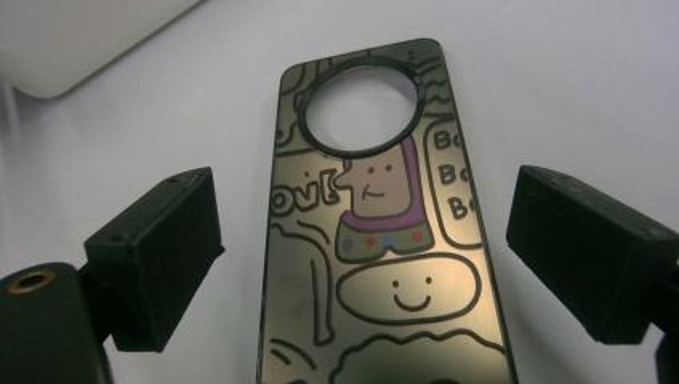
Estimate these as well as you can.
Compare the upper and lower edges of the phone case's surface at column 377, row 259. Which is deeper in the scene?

Upper.

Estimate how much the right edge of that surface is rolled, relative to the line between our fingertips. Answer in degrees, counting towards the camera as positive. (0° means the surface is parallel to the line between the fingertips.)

13

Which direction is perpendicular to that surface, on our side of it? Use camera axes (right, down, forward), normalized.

[-0.22, -0.45, -0.87]

